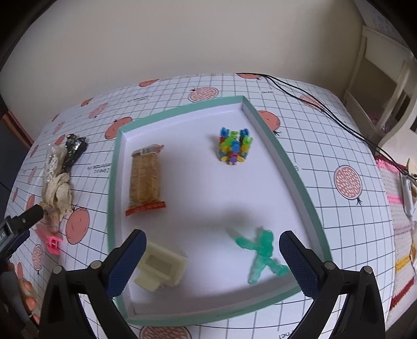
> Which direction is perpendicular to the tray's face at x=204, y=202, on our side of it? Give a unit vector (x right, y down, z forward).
x=-0.09, y=-0.55, z=-0.83
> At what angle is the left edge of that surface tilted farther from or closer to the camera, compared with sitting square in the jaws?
farther by 4 degrees
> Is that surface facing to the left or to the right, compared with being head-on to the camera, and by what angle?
left by 7 degrees
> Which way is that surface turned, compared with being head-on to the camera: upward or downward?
up
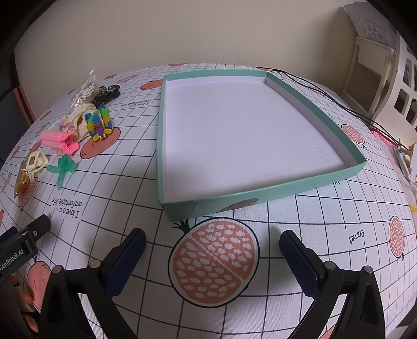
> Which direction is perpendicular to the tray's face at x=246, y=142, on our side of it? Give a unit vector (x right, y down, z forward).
x=-0.01, y=-0.64, z=-0.77
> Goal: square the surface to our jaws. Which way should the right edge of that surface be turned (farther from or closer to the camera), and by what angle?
0 degrees
